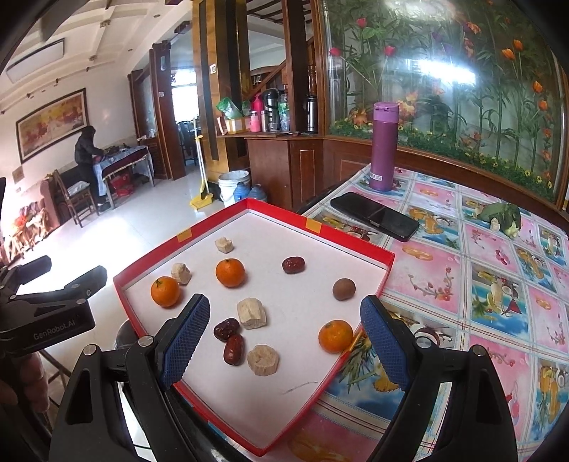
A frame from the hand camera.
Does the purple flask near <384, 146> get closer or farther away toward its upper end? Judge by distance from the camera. closer
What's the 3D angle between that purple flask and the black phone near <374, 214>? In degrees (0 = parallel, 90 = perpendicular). 87°
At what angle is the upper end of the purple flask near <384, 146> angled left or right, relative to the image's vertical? 4° right
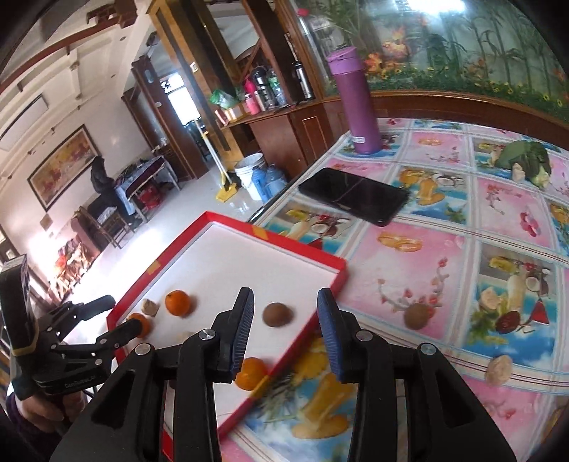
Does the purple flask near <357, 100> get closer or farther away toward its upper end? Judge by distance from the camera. closer
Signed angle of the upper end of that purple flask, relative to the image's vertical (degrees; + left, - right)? 15
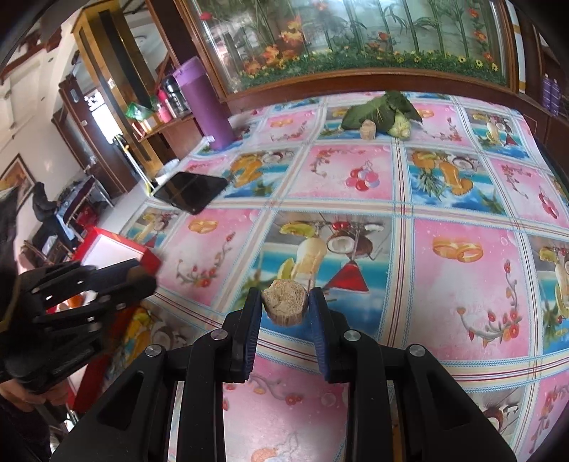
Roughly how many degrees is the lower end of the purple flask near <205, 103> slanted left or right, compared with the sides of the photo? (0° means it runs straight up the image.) 27° right
